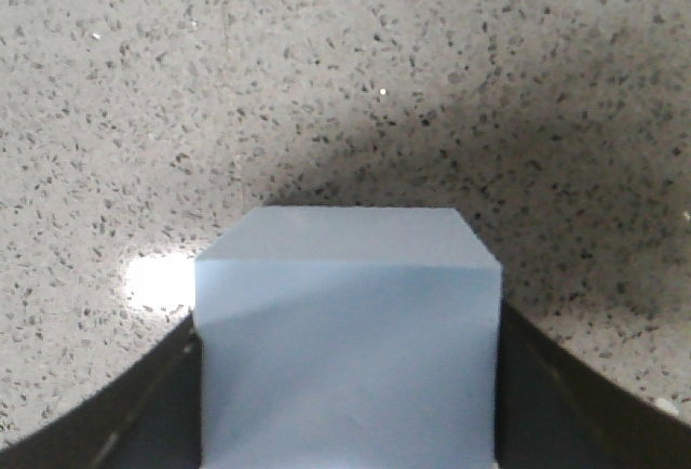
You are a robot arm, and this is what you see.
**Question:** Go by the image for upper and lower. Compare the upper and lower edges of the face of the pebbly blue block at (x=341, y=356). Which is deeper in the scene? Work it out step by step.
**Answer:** Normal (right, down, forward): [-0.04, 0.12, -0.99]
Result: Lower.

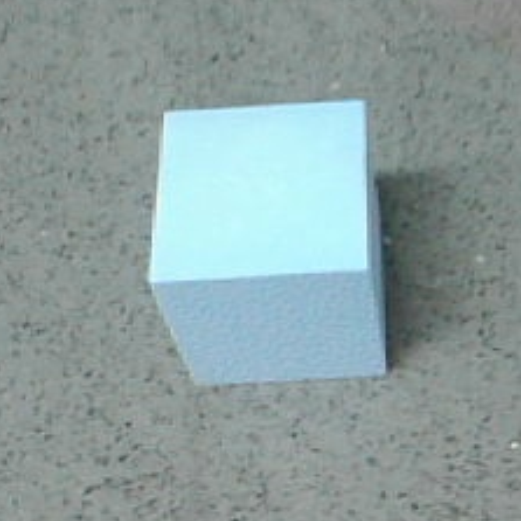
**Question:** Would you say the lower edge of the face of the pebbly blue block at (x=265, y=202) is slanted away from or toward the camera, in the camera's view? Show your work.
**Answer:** Normal (right, down, forward): [-0.16, -0.58, -0.80]
Result: Toward.

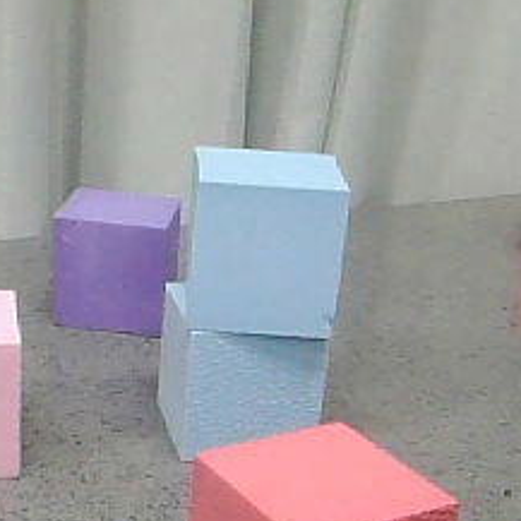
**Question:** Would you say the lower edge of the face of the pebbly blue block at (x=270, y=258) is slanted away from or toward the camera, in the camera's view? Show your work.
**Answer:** Normal (right, down, forward): [0.08, 0.32, -0.94]
Result: Away.

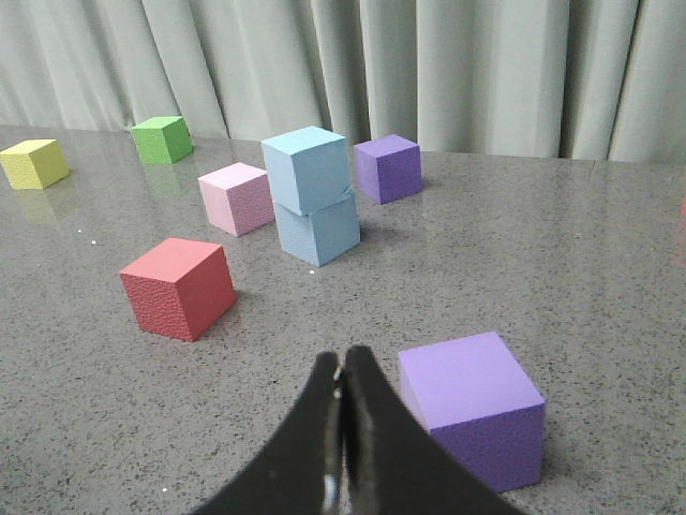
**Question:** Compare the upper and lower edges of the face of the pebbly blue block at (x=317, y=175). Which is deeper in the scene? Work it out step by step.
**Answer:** Normal (right, down, forward): [0.57, 0.36, -0.73]
Result: Lower.

